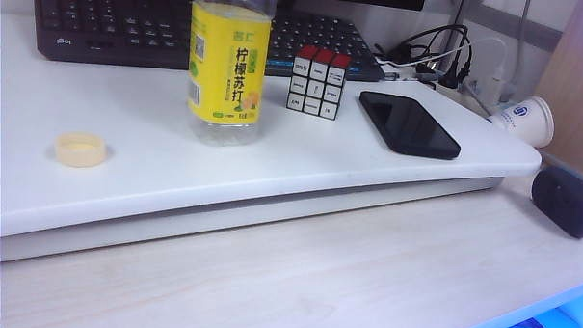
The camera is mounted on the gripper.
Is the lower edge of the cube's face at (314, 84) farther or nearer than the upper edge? farther
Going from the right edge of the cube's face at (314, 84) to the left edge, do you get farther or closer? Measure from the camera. farther
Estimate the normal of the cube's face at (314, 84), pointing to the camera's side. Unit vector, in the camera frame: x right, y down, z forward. [-0.22, 0.43, -0.87]
